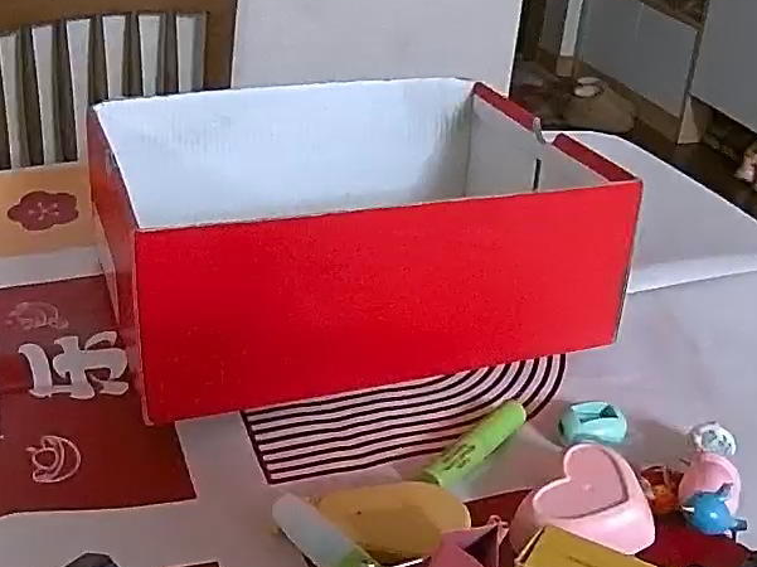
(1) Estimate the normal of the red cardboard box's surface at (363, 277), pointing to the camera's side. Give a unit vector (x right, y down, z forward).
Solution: x=0.36, y=0.50, z=-0.79
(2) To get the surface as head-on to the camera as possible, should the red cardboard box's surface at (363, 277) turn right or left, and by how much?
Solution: Turn it left by 23°
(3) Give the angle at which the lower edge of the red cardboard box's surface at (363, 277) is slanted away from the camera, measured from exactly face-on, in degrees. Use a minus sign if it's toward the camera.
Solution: 32
